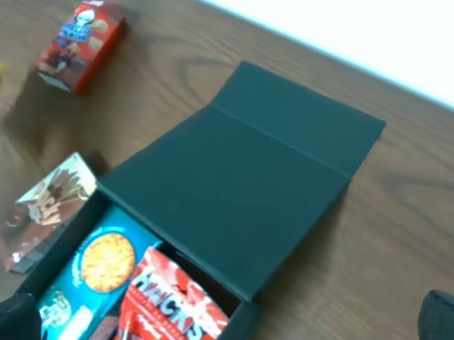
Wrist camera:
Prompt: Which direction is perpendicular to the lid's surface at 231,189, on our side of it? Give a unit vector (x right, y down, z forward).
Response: (0.03, -0.71, -0.71)

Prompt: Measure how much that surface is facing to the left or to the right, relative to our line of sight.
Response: to the right by 3 deg

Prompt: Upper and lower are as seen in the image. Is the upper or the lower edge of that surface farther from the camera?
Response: the upper edge

